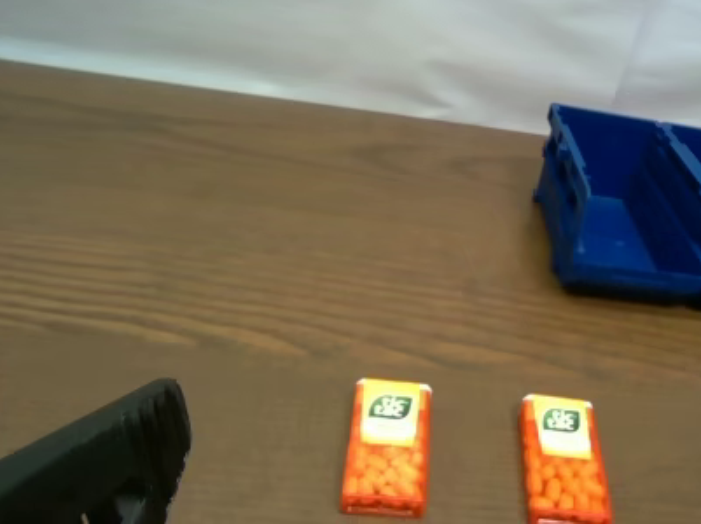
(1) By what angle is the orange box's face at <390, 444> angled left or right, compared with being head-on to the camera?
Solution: 3° right
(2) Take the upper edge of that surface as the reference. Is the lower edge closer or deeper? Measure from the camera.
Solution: closer
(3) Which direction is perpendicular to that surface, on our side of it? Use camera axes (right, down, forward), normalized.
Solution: x=0.00, y=-0.74, z=-0.67
